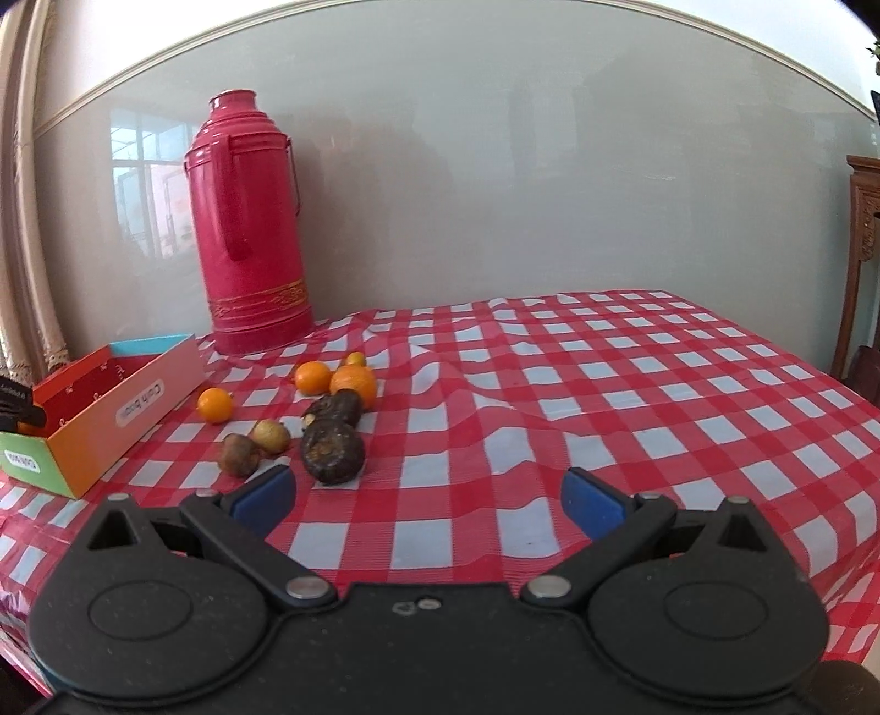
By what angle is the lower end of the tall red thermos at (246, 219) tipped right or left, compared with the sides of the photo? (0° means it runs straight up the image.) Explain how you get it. Ends: lower (269, 350); upper (234, 89)
Result: Right by 8°.
